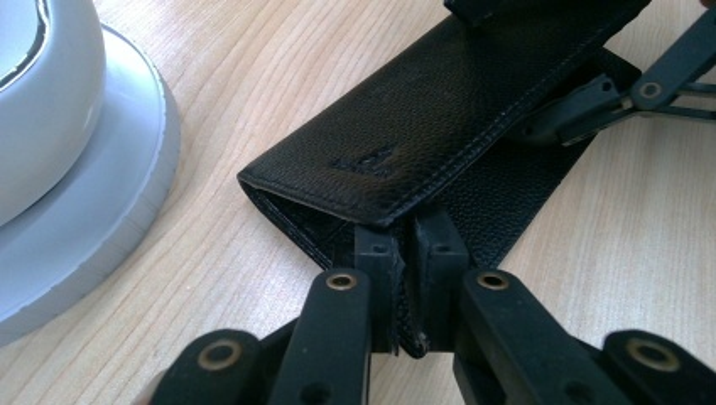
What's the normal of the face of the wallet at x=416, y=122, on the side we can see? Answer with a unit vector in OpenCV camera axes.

x=-0.30, y=-0.69, z=-0.66

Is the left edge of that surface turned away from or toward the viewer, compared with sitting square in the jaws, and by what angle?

away from the viewer by 17 deg

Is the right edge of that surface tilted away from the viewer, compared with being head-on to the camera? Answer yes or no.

no

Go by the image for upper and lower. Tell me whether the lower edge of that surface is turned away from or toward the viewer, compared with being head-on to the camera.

toward the viewer

